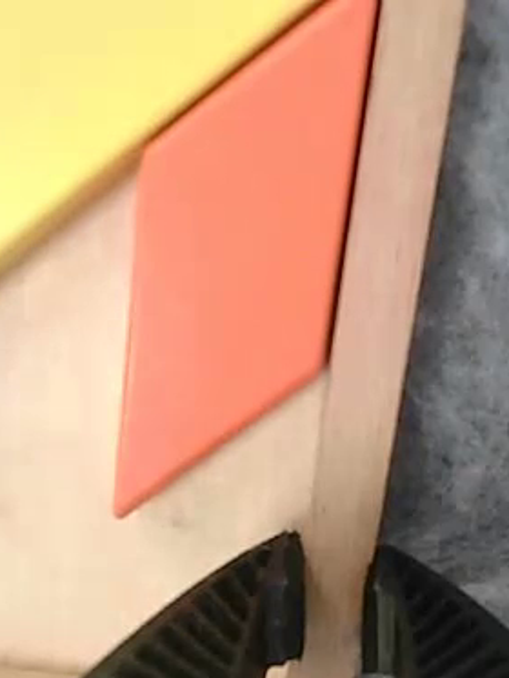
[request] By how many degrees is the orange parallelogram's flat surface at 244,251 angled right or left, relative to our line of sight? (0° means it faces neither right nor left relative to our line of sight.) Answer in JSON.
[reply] {"direction": "left", "degrees": 9}
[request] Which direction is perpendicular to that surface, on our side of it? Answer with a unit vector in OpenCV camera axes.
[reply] (-0.14, 0.15, -0.98)
